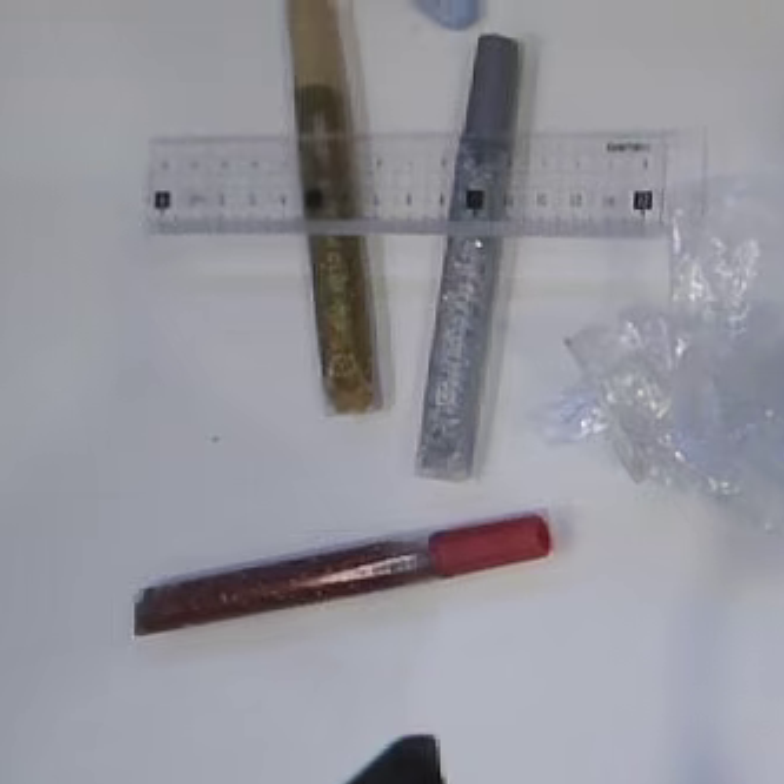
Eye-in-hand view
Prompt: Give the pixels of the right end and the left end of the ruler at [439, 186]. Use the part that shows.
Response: [704, 186] and [140, 185]

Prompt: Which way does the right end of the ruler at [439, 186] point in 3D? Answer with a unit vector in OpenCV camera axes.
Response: [0.90, 0.01, -0.44]

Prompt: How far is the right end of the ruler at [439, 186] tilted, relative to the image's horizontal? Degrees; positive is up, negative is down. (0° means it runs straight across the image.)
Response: 0

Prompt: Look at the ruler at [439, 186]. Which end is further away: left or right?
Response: Left

